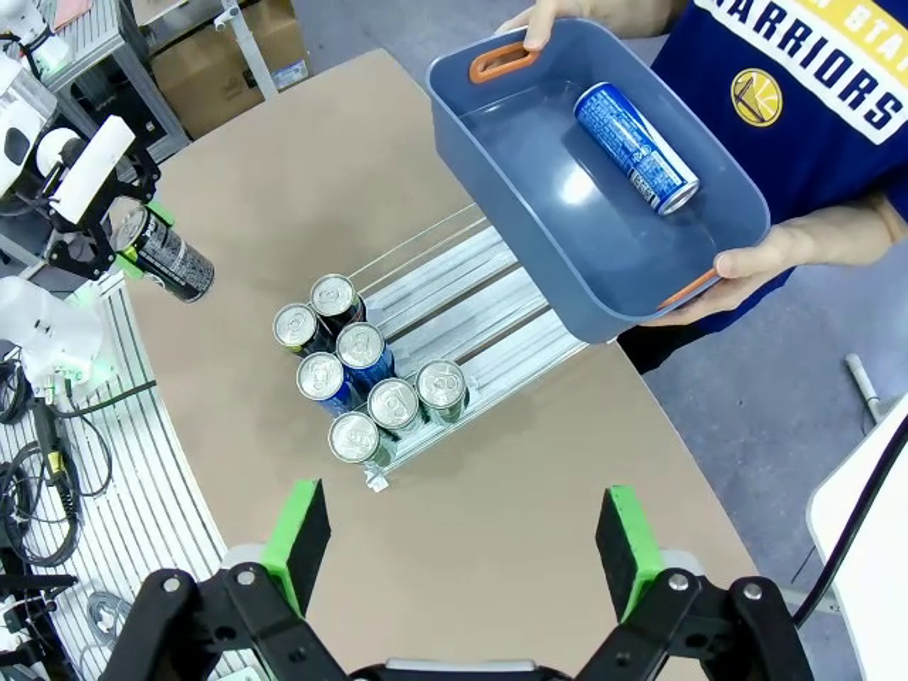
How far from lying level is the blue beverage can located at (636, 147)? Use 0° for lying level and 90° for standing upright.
1°
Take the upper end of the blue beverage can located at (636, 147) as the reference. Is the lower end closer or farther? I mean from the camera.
Closer
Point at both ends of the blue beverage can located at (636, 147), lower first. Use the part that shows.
(685, 202) and (583, 94)
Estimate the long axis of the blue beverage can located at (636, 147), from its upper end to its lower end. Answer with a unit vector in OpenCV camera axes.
[0.52, 0.81, -0.28]
